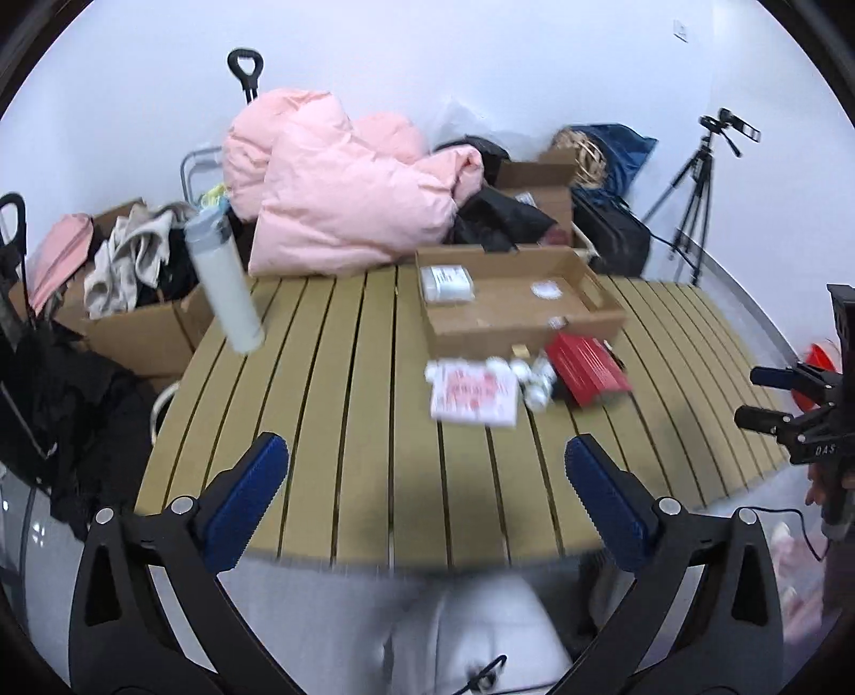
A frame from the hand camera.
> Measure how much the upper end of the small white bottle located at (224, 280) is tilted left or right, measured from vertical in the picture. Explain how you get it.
Ends: upper (200, 210); lower (254, 350)
Result: 21° left
